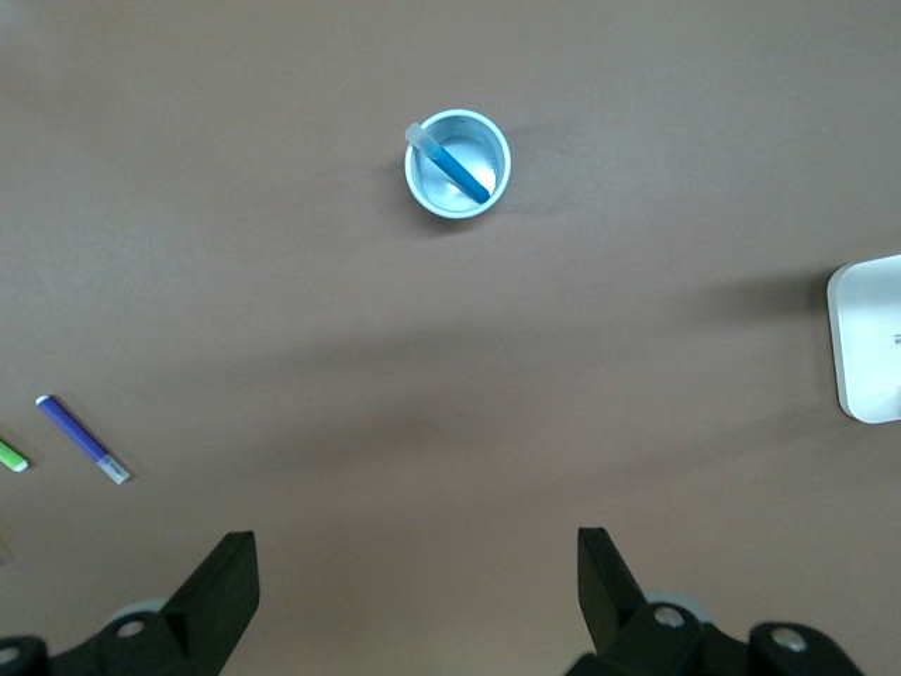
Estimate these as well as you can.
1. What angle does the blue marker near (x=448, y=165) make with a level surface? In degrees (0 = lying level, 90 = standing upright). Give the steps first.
Ends: right (x=486, y=200); left (x=408, y=128)
Axis, left to right (right, down, forward): (0.52, 0.23, 0.82)
Up: (-0.06, 0.17, -0.98)
Result: 53°
